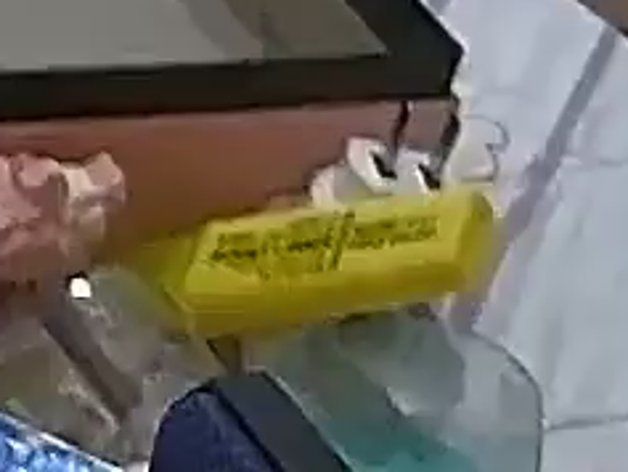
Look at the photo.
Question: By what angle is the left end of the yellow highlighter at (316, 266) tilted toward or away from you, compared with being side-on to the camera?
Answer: 37 deg away.

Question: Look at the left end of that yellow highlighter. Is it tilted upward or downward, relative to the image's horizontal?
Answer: Down.

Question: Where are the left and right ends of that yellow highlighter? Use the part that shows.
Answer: (129, 293) and (501, 235)

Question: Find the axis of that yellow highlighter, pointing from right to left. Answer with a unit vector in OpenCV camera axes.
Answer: x=-0.80, y=0.11, z=0.59

